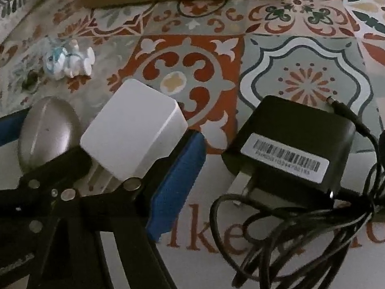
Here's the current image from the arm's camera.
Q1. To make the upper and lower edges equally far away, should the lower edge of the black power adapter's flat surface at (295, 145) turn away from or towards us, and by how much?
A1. Turn it 29 degrees away from us

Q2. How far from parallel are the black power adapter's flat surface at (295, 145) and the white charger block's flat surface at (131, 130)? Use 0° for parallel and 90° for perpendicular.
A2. 7 degrees

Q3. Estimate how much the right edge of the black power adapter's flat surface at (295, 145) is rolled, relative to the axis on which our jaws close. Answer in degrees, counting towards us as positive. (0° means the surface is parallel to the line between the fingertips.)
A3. 0

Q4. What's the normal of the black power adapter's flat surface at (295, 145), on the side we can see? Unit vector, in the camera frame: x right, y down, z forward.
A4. x=-0.30, y=-0.49, z=-0.82

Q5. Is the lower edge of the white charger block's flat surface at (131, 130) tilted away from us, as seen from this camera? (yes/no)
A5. No

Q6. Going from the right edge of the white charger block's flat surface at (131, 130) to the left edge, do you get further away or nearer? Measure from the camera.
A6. Further away

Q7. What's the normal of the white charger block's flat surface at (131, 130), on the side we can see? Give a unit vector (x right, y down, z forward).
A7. x=-0.24, y=-0.41, z=-0.88

